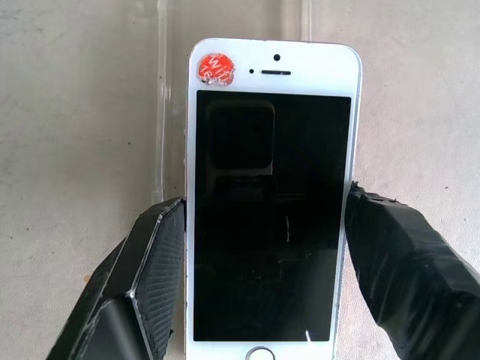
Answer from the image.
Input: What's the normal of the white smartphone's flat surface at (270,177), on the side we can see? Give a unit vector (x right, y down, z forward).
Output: (0.03, 0.06, -1.00)
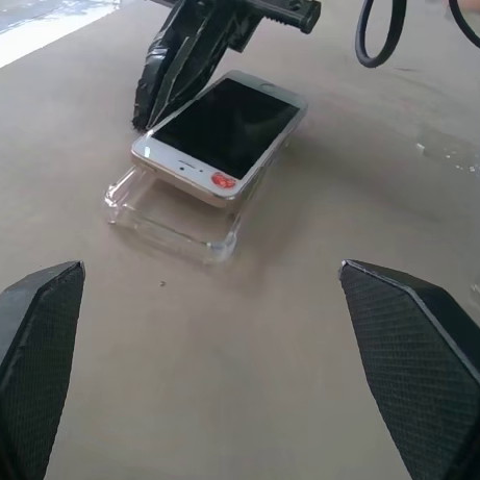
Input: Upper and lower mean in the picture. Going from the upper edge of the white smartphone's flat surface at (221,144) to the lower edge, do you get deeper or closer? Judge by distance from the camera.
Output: Closer.
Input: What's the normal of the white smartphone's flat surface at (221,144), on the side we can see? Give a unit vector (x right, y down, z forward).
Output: (0.27, -0.65, -0.71)
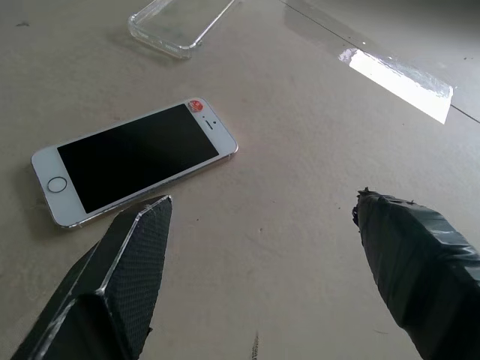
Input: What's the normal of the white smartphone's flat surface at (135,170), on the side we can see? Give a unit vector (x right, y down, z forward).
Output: (0.17, -0.48, -0.86)
